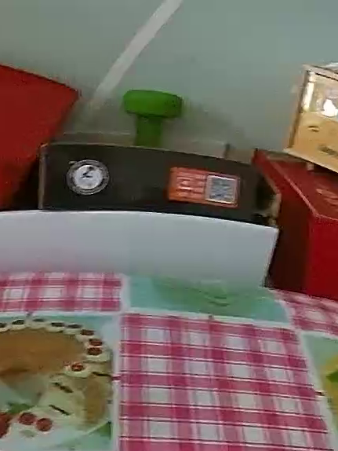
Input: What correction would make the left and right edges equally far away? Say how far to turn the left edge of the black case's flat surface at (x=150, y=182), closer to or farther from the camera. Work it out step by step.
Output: Normal (right, down, forward): (0.21, 0.11, -0.97)
Result: Turn it farther from the camera by 10 degrees.
